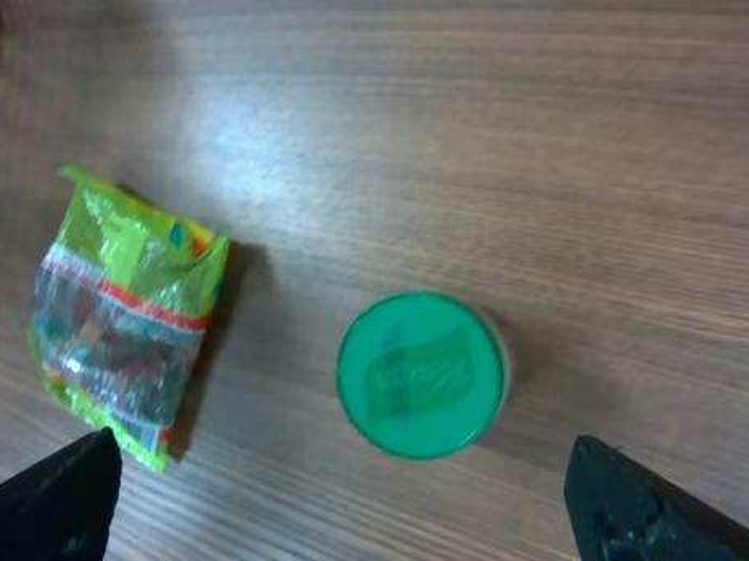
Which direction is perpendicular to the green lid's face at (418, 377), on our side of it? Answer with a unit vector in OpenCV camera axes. x=-0.31, y=-0.09, z=-0.95
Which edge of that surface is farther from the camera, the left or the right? The left edge.
